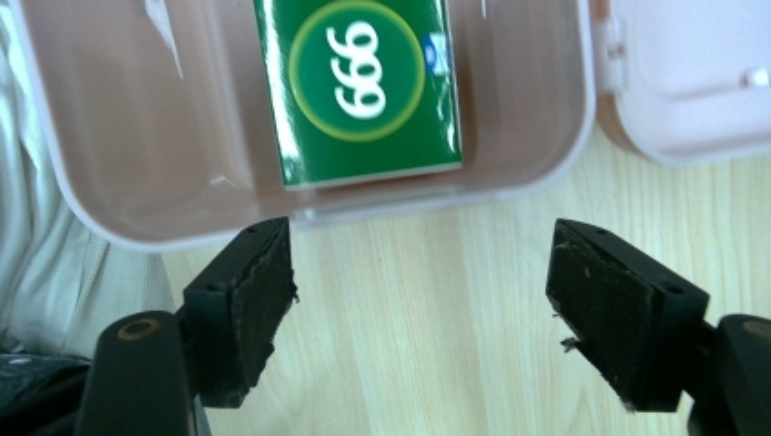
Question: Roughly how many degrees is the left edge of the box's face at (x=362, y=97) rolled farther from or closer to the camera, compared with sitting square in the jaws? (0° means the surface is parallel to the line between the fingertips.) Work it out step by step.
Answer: Normal (right, down, forward): (0.02, 0.19, -0.98)
Line between the fingertips: (1.00, 0.01, 0.01)
Result: 1° closer.

